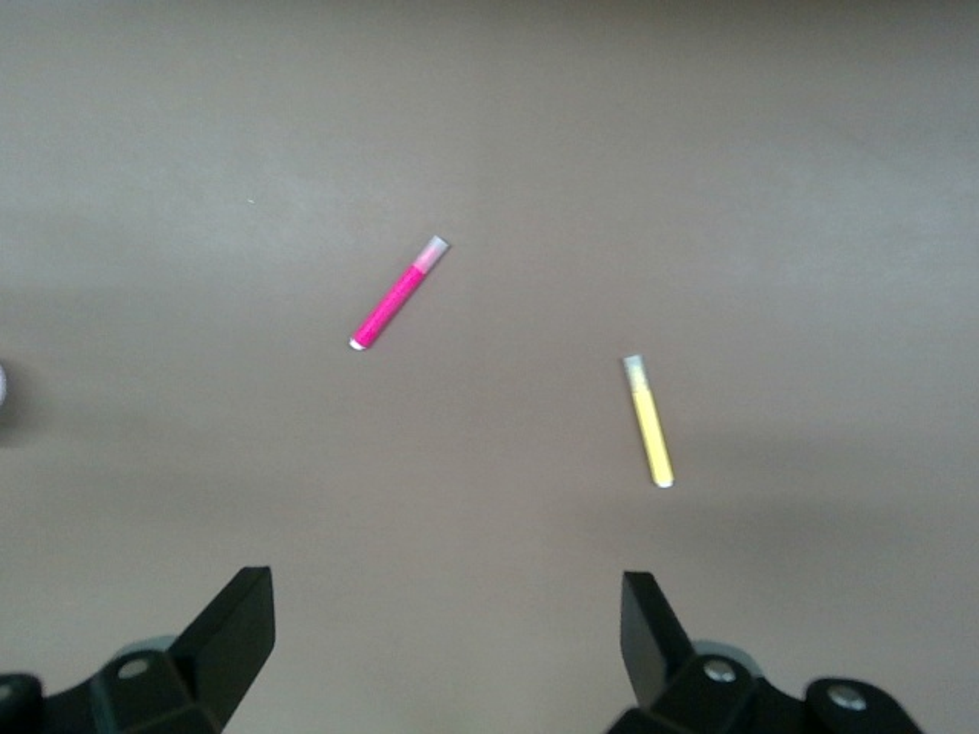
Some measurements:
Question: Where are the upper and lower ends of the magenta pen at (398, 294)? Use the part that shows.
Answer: (443, 239) and (354, 349)

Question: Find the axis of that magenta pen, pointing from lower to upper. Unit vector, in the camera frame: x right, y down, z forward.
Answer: x=0.64, y=-0.77, z=-0.07

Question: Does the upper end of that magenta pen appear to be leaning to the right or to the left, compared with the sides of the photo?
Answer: Right.

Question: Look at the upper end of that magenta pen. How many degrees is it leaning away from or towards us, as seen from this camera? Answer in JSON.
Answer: {"direction": "towards", "degrees": 4}

